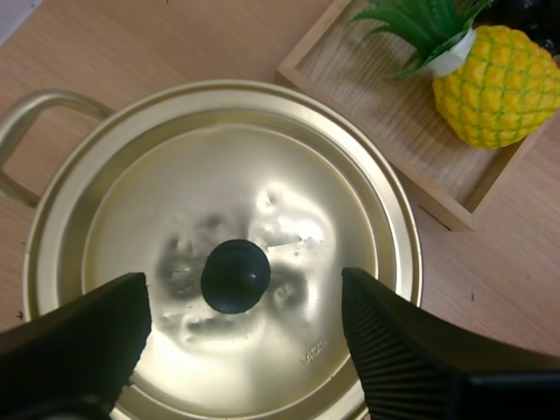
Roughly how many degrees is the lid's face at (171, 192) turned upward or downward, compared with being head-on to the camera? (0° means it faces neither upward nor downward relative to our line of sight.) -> Upward by 5 degrees.
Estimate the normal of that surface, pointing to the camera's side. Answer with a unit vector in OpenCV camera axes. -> x=0.11, y=-0.04, z=-0.99
